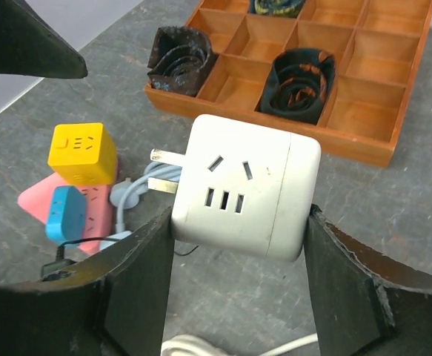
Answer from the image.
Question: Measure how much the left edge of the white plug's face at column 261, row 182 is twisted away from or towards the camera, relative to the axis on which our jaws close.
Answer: 2° towards

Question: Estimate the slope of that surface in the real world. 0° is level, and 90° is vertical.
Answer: 24°

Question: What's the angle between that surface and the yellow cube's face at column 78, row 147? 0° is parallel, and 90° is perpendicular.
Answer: 22°

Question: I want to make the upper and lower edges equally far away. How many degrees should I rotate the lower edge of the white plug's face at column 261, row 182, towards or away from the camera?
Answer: Turn it 4° away from the camera

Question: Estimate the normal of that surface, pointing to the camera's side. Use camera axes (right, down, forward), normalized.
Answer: x=-0.05, y=-0.09, z=-0.99

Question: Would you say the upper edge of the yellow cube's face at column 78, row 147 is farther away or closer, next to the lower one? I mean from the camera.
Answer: Farther away

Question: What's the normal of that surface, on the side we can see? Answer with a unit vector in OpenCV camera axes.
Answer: x=-0.02, y=-0.45, z=-0.89

